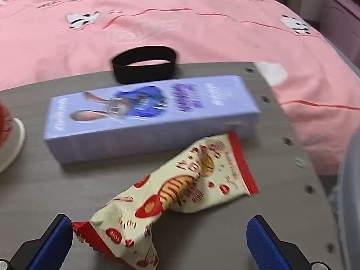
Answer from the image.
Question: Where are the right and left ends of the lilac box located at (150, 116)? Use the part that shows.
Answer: (258, 101) and (44, 137)

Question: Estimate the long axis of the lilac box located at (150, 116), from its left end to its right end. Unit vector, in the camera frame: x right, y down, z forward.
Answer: x=0.97, y=-0.17, z=0.17

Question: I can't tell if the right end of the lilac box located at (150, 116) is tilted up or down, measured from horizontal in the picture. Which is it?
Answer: Up.

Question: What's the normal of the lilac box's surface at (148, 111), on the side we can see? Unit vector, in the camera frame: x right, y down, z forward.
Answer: x=0.06, y=-0.61, z=-0.79

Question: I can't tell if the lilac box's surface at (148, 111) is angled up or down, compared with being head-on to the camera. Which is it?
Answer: Up.

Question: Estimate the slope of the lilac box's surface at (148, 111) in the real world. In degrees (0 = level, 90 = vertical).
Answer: 2 degrees.

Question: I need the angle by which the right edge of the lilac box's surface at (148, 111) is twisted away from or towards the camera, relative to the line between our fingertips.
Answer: Towards by 1 degree.

